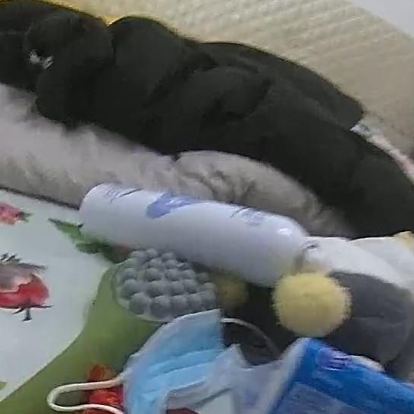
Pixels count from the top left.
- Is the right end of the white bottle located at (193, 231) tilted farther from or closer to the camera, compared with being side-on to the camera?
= closer
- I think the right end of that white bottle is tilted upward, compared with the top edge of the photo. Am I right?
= no
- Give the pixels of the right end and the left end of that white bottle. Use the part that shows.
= (305, 261) and (80, 208)
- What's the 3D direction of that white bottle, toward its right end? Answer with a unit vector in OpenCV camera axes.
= (0.85, 0.18, -0.50)
